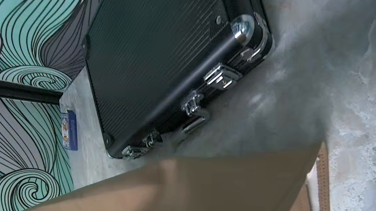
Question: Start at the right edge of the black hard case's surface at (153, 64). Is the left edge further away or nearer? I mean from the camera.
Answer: Further away

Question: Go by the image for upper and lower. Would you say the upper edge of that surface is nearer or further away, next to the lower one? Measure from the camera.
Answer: Further away

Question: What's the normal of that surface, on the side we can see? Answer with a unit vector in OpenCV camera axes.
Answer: (-0.71, -0.18, -0.68)

